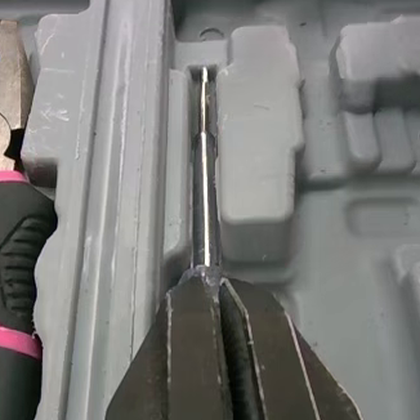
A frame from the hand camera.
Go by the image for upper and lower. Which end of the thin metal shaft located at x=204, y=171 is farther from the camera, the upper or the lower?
The upper end
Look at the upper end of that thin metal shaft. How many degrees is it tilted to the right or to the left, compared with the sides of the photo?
0 degrees
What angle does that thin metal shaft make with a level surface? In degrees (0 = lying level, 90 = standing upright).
4 degrees
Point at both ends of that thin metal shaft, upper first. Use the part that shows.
x=205, y=67 and x=204, y=266
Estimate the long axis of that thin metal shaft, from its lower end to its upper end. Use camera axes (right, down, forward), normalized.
(0.00, -0.85, 0.53)
